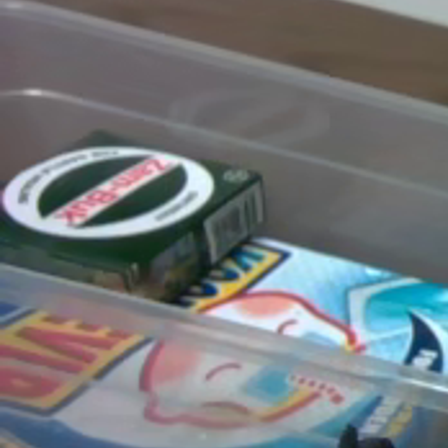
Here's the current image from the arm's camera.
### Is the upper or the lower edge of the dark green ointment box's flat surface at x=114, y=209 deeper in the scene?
Upper.

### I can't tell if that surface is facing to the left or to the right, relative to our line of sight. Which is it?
Left.

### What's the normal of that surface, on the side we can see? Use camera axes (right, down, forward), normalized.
(-0.08, -0.78, -0.63)

